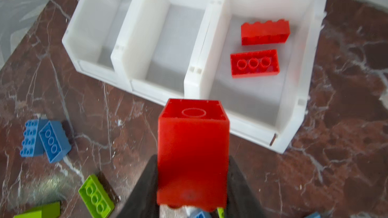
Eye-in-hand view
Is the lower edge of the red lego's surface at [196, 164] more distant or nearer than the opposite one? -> More distant
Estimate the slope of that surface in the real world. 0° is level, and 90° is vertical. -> 21°
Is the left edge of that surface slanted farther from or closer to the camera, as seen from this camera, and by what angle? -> Farther by 2°
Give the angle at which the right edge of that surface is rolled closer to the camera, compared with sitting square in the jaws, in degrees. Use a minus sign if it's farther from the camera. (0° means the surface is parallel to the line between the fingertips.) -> 4
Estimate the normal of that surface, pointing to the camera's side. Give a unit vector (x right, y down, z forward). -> x=-0.04, y=0.28, z=-0.96
